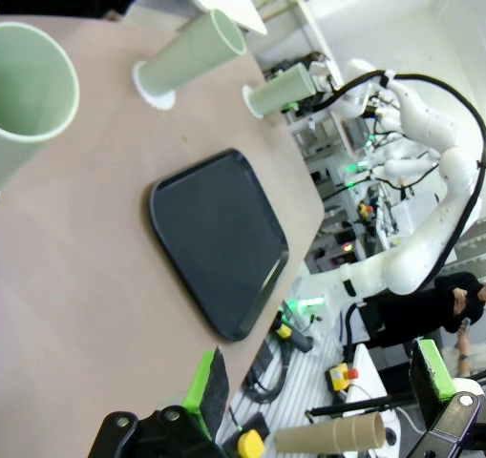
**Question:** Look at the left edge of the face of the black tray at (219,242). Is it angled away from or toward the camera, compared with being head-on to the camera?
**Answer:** toward

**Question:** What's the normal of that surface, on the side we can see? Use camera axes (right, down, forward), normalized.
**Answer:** x=0.81, y=-0.32, z=-0.50

